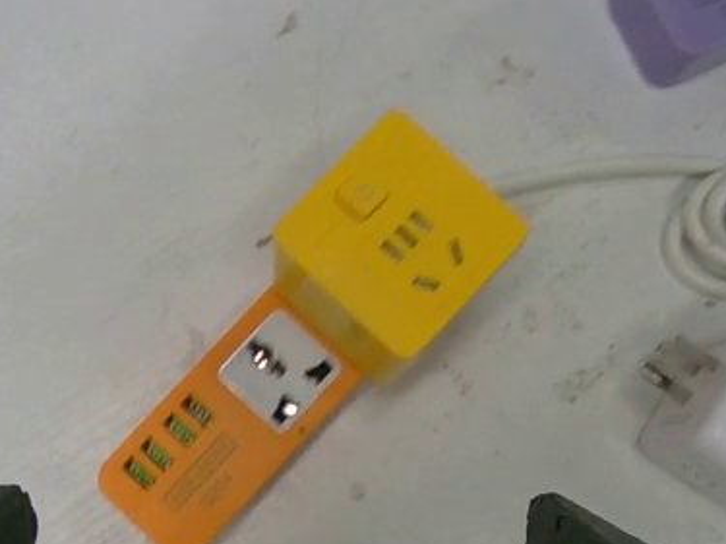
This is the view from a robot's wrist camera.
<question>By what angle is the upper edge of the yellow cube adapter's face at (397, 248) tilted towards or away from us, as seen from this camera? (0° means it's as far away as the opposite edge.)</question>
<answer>Away by 17 deg</answer>
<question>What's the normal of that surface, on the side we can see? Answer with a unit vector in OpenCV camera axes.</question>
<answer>(0.09, -0.26, -0.96)</answer>
